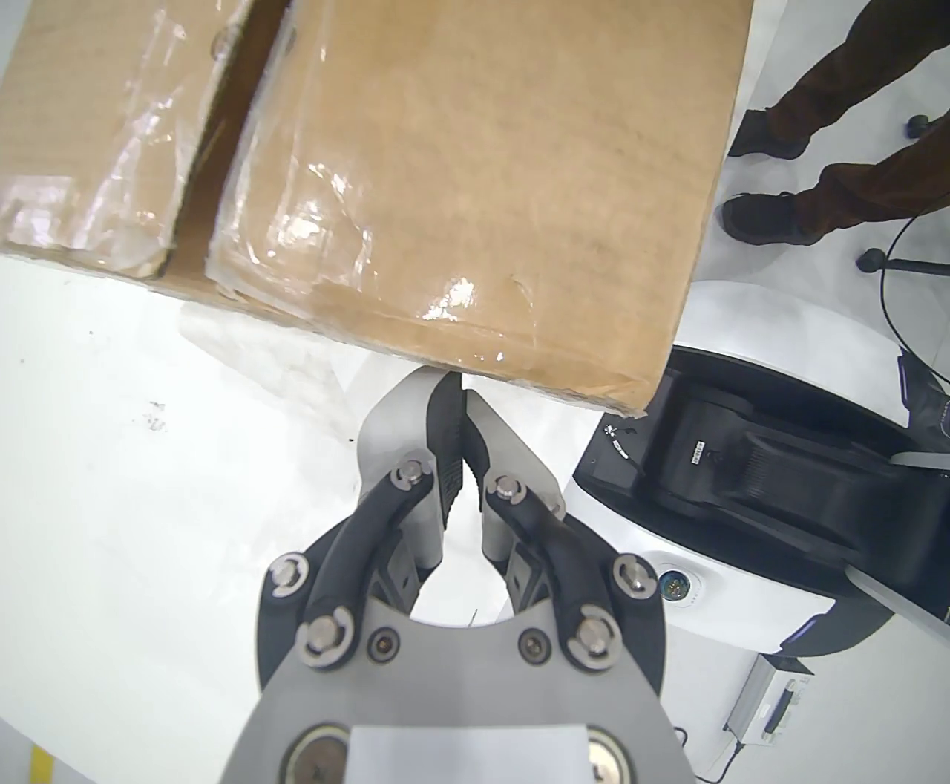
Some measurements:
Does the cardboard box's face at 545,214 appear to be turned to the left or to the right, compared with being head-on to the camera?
Right.
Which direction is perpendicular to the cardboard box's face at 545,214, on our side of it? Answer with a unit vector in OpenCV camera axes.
(0.14, 0.09, -0.99)
